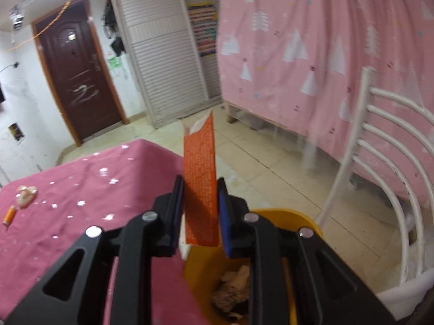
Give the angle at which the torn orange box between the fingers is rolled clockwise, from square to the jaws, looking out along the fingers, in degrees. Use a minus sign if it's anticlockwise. -1
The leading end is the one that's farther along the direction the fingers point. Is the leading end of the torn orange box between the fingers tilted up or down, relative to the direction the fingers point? up
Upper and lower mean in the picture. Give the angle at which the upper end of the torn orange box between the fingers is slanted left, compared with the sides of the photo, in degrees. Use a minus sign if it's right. 0
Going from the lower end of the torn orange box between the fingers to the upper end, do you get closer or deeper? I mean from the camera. deeper
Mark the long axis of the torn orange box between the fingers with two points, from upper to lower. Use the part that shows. <199, 110> and <201, 247>
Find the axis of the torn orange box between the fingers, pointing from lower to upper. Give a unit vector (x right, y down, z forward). x=-0.04, y=-0.97, z=0.25
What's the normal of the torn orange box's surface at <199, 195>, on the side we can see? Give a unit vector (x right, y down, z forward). x=-0.35, y=-0.24, z=-0.91
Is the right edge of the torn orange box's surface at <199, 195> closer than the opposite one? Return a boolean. true
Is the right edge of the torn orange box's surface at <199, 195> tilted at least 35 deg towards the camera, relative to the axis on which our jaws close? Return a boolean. false
